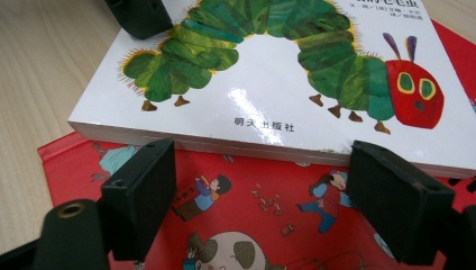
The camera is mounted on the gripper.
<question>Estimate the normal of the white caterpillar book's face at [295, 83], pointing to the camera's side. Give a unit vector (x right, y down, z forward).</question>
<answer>x=0.03, y=-0.49, z=-0.87</answer>
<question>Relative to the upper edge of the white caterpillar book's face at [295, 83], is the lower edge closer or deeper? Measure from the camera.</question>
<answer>Closer.</answer>
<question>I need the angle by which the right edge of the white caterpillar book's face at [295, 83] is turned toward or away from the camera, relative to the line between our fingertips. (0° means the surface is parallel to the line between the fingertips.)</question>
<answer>1 degree away.</answer>
